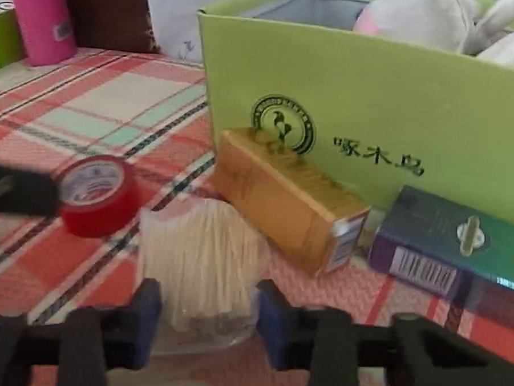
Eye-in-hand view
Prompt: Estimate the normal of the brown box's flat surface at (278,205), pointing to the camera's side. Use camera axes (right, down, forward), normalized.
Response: [-0.77, 0.11, -0.63]

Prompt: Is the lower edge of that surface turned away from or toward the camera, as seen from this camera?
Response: Away.

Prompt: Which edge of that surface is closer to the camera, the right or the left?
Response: Right.

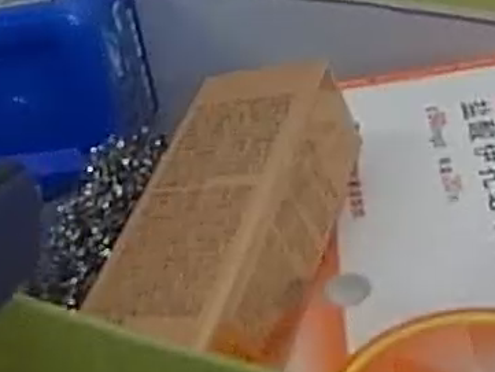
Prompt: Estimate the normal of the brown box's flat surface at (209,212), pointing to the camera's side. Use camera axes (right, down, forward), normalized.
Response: [-0.30, -0.72, -0.63]

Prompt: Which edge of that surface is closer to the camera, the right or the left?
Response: Right.

